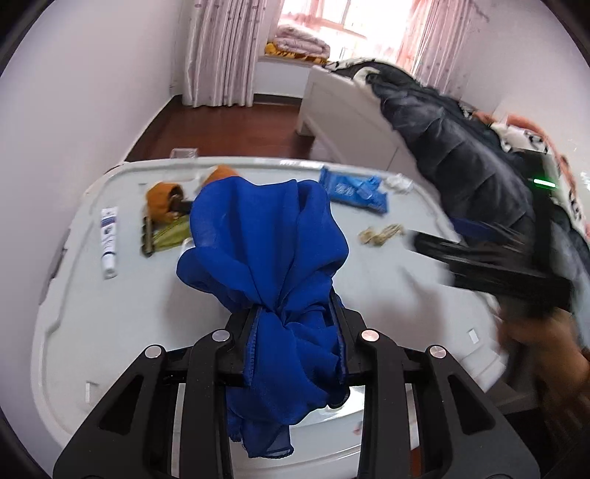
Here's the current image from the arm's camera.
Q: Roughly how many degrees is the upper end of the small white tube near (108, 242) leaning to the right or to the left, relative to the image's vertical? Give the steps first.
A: Ends: upper (109, 206); lower (111, 278)
Result: left by 2 deg
